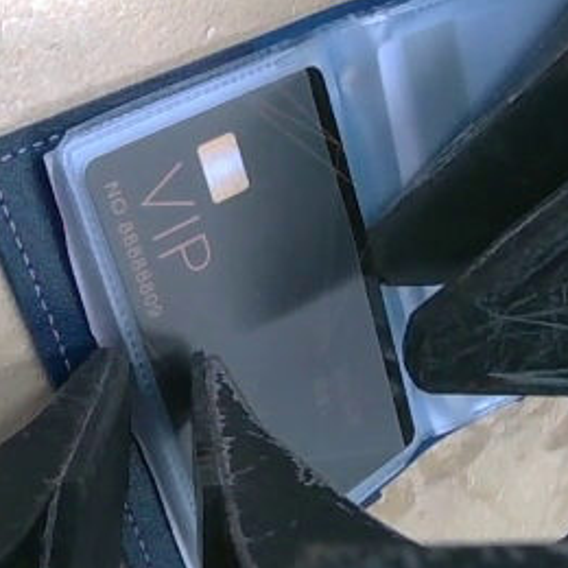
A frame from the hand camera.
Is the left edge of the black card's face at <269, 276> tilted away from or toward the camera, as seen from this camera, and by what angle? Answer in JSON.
{"direction": "toward", "degrees": 35}
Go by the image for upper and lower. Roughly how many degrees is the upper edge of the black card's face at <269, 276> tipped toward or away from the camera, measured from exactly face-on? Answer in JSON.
{"direction": "toward", "degrees": 8}
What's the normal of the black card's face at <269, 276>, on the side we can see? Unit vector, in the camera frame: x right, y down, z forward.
(0.59, 0.12, -0.80)
